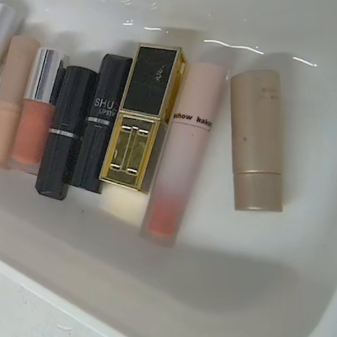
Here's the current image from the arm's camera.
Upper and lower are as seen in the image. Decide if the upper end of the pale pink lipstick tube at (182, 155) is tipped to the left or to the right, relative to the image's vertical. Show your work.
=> Ends: upper (210, 64); lower (155, 242)
Result: Right
